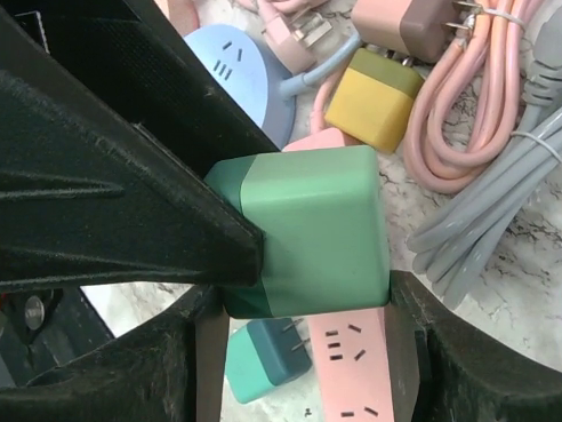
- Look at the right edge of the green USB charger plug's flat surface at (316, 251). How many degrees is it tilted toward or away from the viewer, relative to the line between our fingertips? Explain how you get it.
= Normal (right, down, forward): (-0.11, 0.47, -0.87)
Line between the fingertips: (1.00, -0.01, -0.10)
Result: toward the viewer by 1 degree
